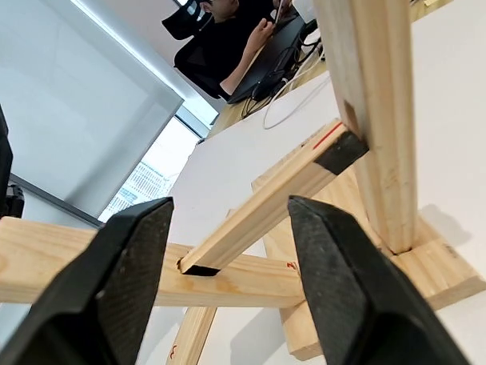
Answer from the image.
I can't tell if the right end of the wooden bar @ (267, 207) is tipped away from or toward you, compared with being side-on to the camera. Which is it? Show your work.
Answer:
Ends: right (351, 132); left (187, 278)
Axis, left to right (right, down, forward): (0.66, -0.66, -0.37)
Result: Toward me
